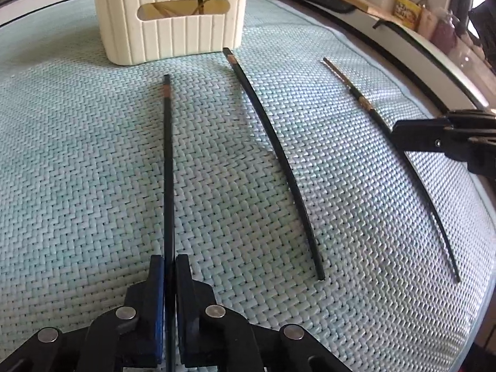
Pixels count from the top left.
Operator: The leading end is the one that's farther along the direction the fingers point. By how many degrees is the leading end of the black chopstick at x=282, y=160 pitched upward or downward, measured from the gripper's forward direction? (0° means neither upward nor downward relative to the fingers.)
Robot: 45 degrees up.
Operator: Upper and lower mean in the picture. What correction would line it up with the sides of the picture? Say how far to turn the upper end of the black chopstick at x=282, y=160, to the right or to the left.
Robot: Turn it 23 degrees right.
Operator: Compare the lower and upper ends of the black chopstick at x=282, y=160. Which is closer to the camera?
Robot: Lower.
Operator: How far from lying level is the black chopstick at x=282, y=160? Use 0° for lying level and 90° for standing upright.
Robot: 2 degrees.
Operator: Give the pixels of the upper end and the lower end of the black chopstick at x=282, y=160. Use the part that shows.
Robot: x=224, y=48 and x=322, y=279
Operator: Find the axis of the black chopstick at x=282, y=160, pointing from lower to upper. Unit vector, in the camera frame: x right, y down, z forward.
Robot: [-0.25, -0.84, 0.48]
